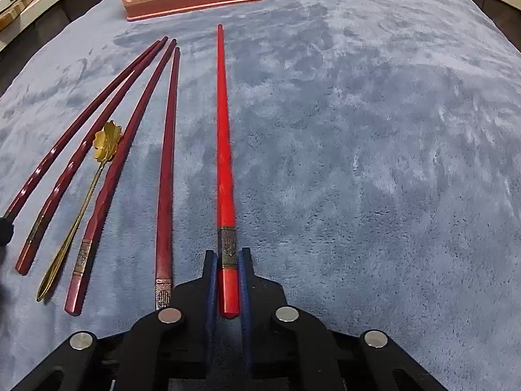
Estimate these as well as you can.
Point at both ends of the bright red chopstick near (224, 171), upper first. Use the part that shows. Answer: (219, 24) and (229, 318)
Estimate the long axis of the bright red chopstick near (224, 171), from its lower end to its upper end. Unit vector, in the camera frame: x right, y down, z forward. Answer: (-0.10, -0.84, 0.53)
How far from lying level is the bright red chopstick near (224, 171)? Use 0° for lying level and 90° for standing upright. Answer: 1°.
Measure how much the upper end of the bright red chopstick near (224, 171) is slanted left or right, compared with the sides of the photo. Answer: Left by 2°.
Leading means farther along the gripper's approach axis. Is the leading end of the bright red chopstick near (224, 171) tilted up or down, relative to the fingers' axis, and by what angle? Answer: Up by 41°.
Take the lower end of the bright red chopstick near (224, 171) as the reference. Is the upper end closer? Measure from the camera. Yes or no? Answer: No.
